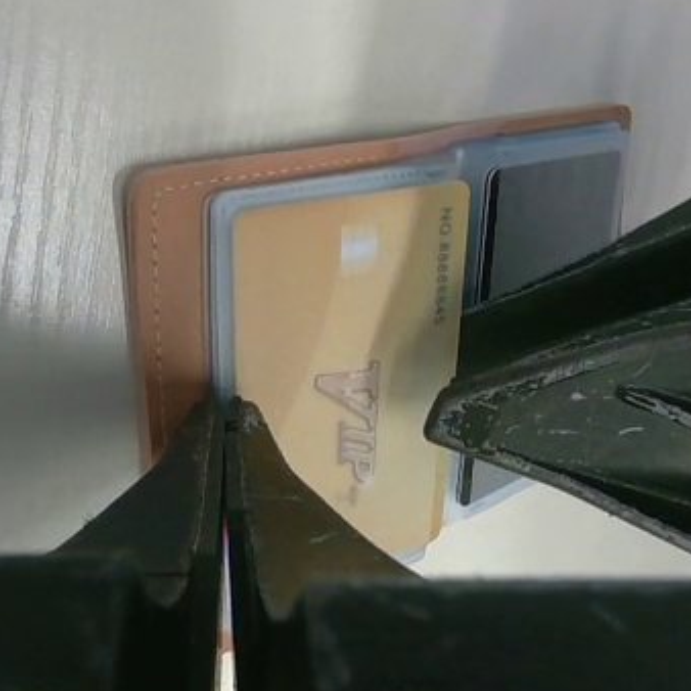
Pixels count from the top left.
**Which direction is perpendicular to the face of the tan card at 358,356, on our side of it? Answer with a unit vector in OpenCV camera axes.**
[0.61, 0.27, -0.75]

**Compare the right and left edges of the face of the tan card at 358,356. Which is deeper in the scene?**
The right edge

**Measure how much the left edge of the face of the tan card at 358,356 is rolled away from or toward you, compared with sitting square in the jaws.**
Toward me by 30 degrees

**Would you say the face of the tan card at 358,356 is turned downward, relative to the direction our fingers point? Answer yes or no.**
No

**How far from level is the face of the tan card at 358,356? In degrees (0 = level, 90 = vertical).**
8 degrees

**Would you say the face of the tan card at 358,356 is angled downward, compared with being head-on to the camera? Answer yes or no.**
Yes

